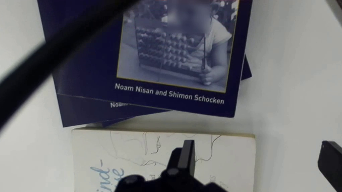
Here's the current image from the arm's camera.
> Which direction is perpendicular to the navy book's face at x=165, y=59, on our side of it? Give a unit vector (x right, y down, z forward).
x=-0.19, y=-0.02, z=-0.98
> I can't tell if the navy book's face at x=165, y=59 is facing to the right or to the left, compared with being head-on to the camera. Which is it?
left
